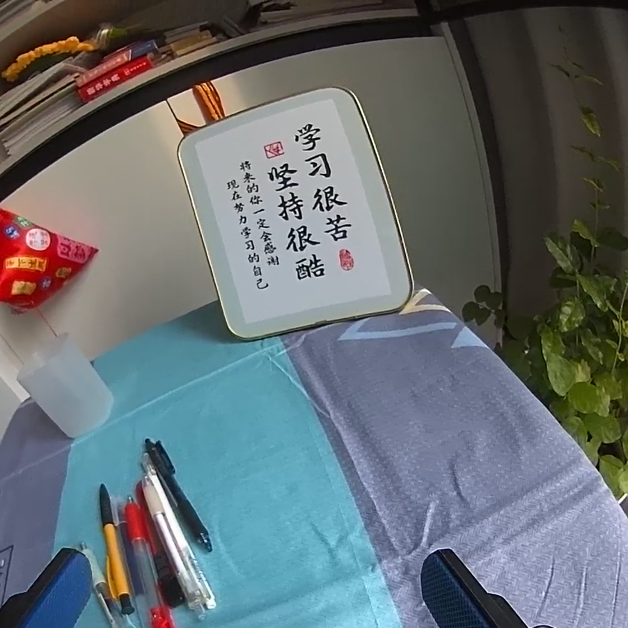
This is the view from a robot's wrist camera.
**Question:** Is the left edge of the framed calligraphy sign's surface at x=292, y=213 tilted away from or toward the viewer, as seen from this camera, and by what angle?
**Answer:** 13 degrees away

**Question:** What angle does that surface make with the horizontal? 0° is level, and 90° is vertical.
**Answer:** 65 degrees

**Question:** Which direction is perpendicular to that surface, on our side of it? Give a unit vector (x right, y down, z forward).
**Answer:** [-0.17, 0.12, -0.98]

